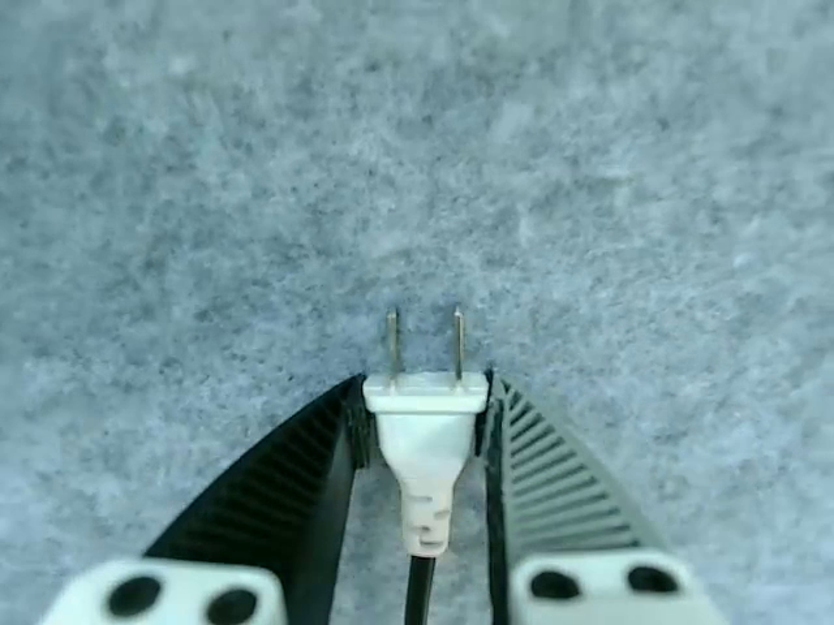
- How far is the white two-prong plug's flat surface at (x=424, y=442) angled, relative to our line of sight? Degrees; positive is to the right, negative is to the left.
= 0
